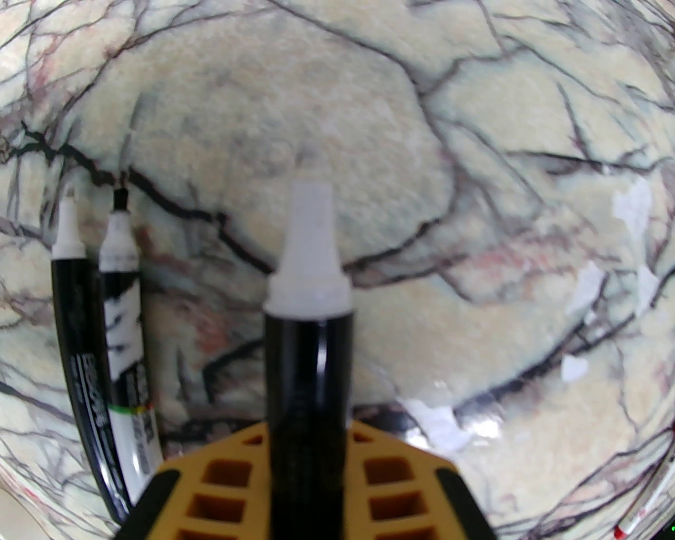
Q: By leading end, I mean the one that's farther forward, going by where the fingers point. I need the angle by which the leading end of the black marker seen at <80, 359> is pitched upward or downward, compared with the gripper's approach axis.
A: upward by 60°
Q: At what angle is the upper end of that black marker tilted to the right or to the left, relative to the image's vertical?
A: to the left by 9°
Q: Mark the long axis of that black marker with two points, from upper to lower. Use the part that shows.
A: <72, 187> and <127, 522>
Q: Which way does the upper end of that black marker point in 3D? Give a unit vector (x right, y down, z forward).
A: [-0.08, -1.00, 0.01]
